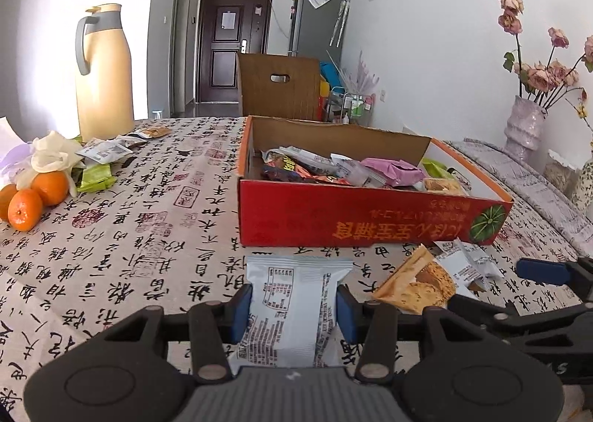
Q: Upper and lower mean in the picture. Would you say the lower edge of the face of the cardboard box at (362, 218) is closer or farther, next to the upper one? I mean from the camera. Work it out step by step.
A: Normal (right, down, forward): (0.11, 0.58, -0.80)
Result: farther
